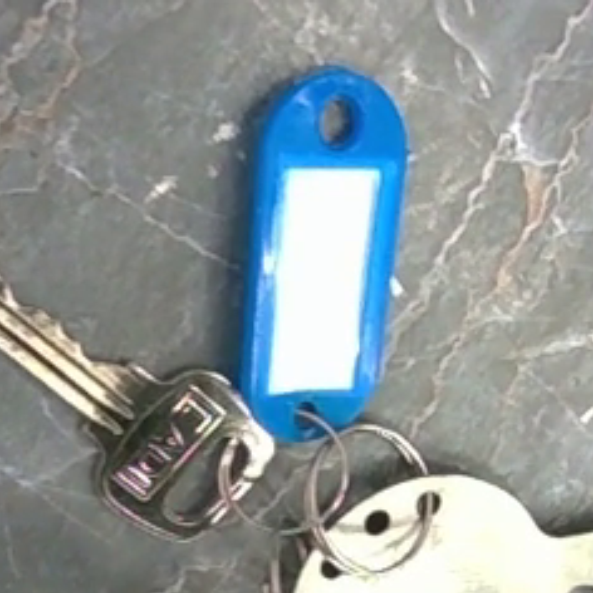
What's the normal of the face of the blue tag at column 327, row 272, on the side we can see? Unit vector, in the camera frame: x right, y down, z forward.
x=0.39, y=0.22, z=-0.89

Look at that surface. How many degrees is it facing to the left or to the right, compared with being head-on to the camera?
To the right by 25°

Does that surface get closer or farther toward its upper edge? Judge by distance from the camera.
Closer

